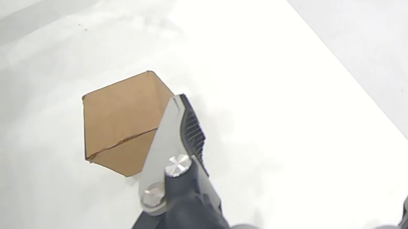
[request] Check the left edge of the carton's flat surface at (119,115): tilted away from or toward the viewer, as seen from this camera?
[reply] away
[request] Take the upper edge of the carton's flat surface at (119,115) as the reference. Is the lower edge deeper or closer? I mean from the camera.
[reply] closer
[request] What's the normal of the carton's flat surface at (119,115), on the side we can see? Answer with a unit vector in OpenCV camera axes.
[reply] (-0.33, -0.41, -0.85)
